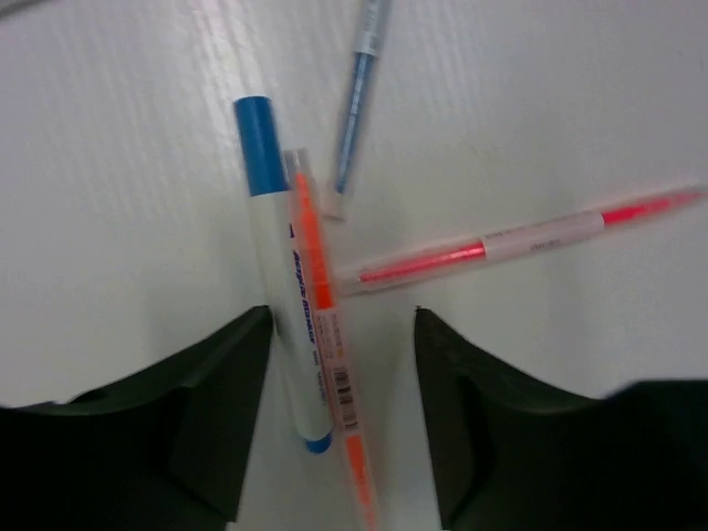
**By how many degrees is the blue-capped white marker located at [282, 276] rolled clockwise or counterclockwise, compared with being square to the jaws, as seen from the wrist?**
11 degrees CCW

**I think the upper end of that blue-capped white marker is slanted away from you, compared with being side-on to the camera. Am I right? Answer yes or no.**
no

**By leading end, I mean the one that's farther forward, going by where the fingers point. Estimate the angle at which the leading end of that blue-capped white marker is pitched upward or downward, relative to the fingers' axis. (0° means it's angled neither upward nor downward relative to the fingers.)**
52 degrees up

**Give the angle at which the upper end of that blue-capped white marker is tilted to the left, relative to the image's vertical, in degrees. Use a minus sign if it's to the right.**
11

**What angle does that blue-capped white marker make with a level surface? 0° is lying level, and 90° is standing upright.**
2 degrees

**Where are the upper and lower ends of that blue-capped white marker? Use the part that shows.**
[248, 97] and [318, 453]

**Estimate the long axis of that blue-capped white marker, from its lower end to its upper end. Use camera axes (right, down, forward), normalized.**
[-0.16, -0.97, -0.19]

